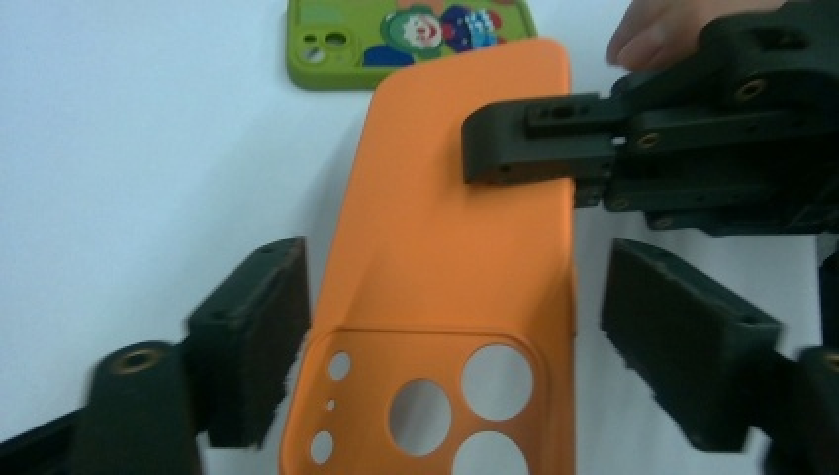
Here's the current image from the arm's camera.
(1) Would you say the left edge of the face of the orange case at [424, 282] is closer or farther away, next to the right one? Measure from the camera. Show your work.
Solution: Normal (right, down, forward): (-0.28, -0.44, -0.85)
Result: farther away
